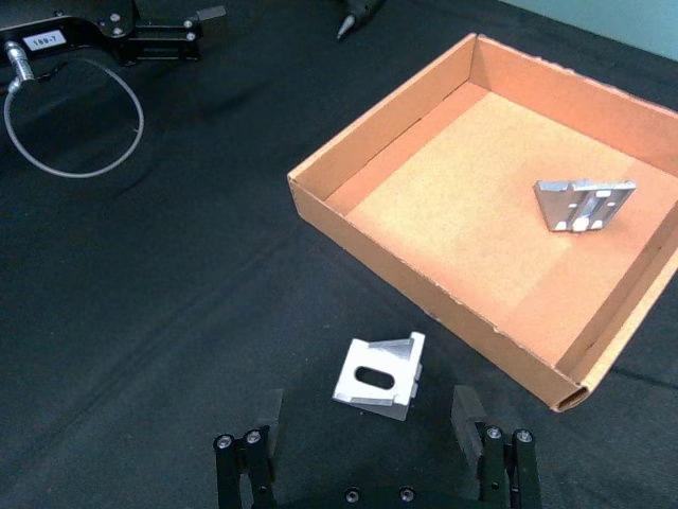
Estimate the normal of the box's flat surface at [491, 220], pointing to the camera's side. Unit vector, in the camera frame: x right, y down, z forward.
(-0.08, -0.54, -0.84)
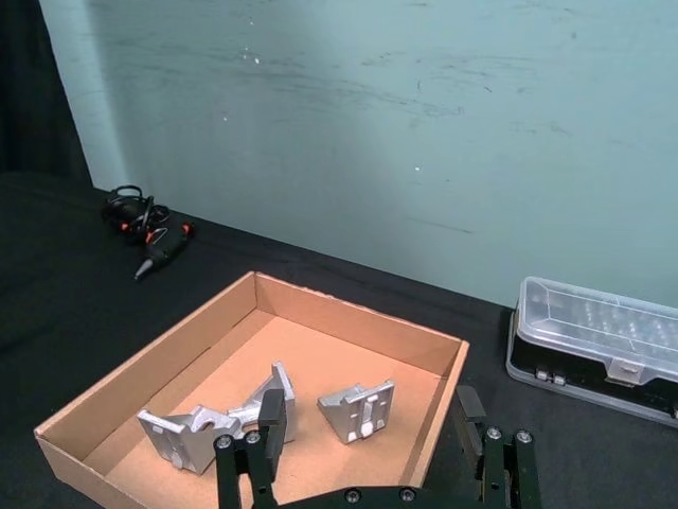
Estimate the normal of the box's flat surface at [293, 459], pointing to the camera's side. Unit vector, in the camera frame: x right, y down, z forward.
(0.06, -0.87, -0.48)
